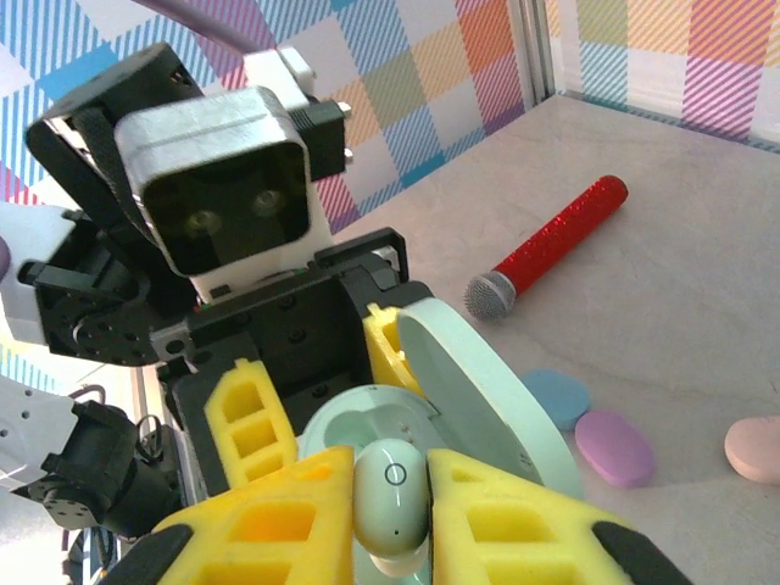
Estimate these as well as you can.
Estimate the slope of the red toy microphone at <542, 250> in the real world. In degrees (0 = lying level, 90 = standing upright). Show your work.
Ends: left <470, 313>; right <622, 181>
Axis, right to left (right, down, forward): [-0.75, 0.59, -0.30]
Up: [-0.34, -0.67, -0.66]
Result: 3°
